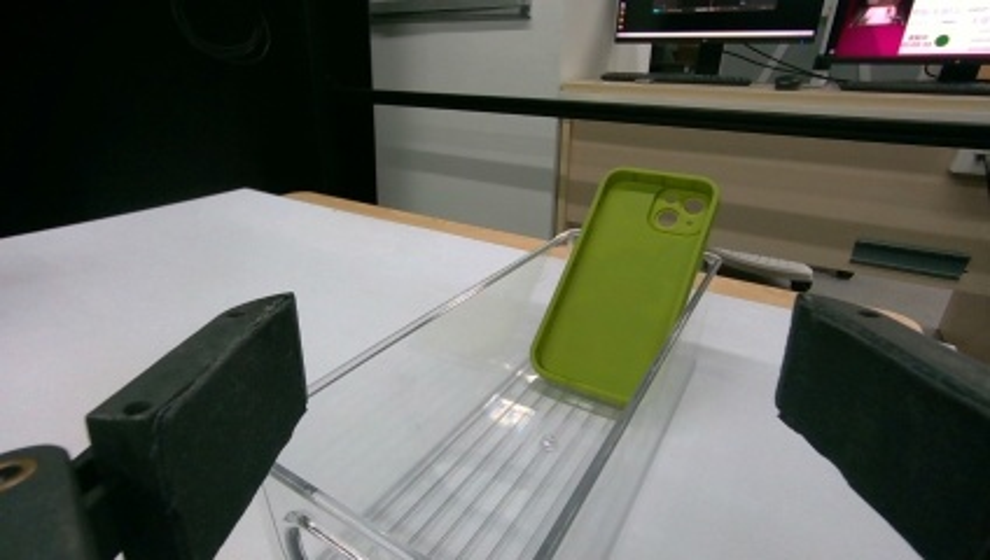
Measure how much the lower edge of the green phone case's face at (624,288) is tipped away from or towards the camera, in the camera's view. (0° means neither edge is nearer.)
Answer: 27 deg towards
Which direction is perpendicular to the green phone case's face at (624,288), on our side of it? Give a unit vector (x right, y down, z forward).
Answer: (-0.30, -0.46, -0.83)
